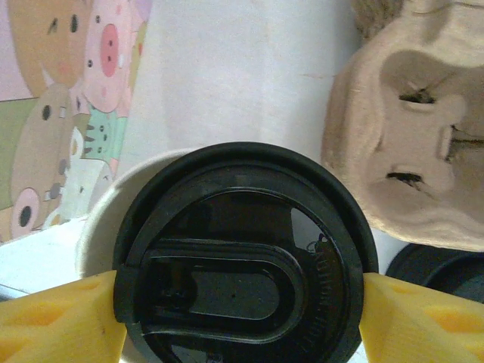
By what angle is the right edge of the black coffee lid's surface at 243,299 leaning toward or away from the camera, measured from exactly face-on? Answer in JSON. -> {"direction": "away", "degrees": 2}
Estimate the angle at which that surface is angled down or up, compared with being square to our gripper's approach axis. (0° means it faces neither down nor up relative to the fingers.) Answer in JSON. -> {"direction": "up", "degrees": 28}
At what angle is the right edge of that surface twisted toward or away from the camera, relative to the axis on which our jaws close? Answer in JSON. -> {"direction": "away", "degrees": 1}
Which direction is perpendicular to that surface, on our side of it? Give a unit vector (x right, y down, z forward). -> x=0.02, y=-0.02, z=-1.00
